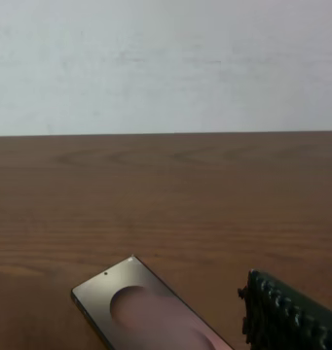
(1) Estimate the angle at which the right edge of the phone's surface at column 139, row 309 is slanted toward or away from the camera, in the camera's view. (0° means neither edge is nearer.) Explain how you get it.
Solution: Normal (right, down, forward): [0.09, -0.85, -0.52]
Result: 4° away from the camera
